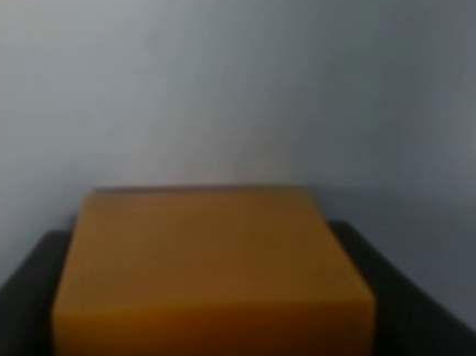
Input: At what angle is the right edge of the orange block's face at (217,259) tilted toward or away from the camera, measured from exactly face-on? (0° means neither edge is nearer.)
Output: away from the camera by 2°
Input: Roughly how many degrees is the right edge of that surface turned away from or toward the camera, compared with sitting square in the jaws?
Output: toward the camera by 1°
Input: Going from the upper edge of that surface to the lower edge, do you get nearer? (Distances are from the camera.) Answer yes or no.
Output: yes
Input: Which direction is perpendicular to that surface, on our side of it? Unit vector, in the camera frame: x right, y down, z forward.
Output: x=0.03, y=-0.89, z=-0.45
